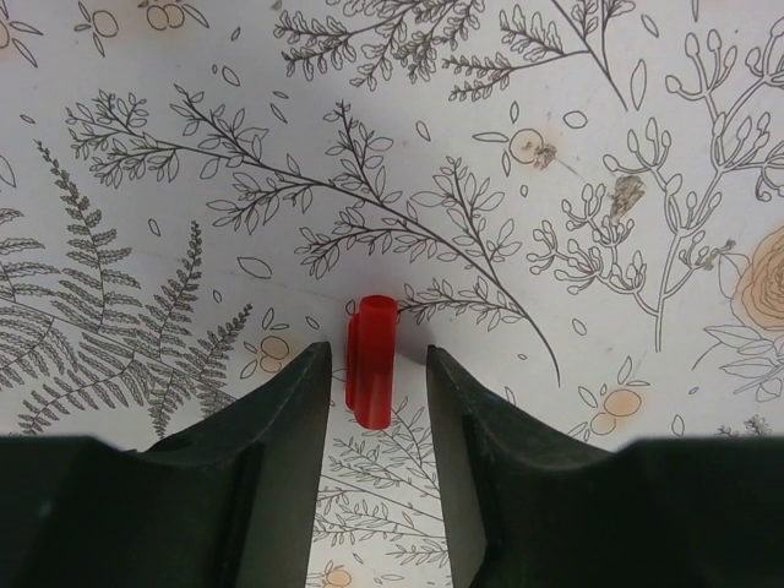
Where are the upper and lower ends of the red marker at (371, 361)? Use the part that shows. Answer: (376, 296) and (366, 428)
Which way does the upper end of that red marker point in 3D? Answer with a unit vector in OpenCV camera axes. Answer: x=0.09, y=-0.94, z=-0.32
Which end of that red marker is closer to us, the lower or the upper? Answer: upper
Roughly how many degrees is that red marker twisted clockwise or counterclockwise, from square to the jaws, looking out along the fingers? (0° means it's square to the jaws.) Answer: clockwise by 5 deg
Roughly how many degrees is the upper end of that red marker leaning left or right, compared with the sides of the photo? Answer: right by 5 deg
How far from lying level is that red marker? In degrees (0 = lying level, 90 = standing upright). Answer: 4 deg
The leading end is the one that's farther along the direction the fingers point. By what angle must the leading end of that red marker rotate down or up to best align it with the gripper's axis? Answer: turn it down by 59 deg
